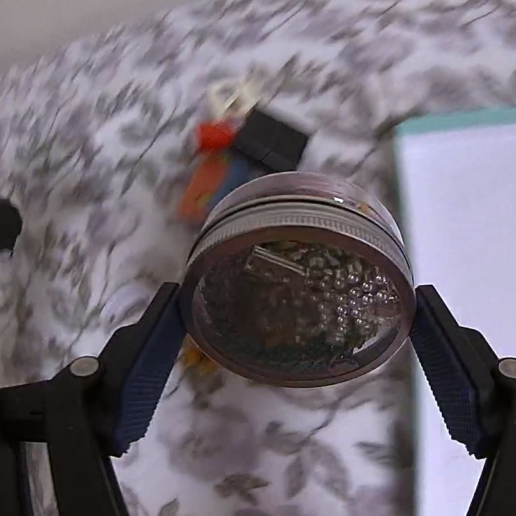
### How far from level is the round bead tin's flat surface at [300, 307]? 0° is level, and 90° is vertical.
55 degrees

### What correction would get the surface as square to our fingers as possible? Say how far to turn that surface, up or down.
turn it up by 8 degrees

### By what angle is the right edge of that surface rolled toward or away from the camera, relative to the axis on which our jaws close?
toward by 4 degrees

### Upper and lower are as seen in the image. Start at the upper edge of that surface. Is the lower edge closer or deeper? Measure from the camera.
deeper

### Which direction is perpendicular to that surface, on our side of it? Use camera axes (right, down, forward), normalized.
(-0.14, 0.56, -0.82)

